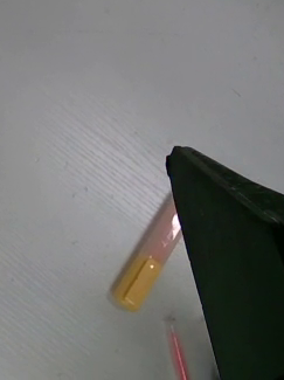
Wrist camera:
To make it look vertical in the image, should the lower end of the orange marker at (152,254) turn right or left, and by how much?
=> turn it 28° right
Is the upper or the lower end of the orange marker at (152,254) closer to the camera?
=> the lower end
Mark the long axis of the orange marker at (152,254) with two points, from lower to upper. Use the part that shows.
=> (124,307) and (179,203)
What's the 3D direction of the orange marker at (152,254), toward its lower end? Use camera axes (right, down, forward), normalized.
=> x=-0.47, y=0.82, z=-0.31
